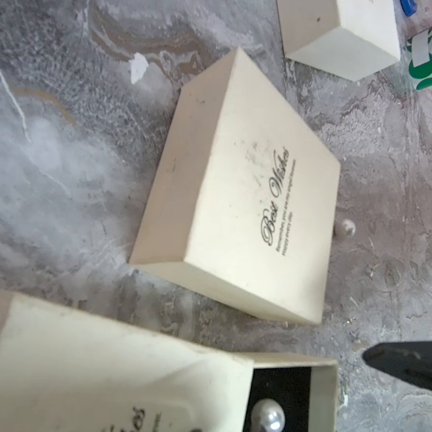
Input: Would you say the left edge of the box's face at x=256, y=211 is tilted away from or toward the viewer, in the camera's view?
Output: toward the viewer
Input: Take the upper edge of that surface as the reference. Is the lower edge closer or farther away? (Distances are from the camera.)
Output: closer
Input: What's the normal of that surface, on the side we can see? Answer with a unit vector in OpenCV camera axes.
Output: x=0.65, y=-0.14, z=-0.74
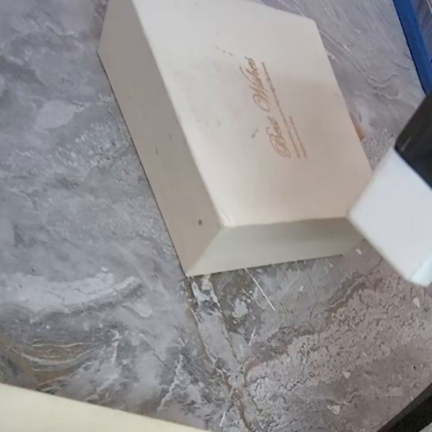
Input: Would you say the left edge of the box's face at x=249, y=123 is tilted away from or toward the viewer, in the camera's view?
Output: toward the viewer
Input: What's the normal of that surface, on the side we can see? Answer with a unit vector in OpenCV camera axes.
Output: x=0.39, y=-0.53, z=-0.75
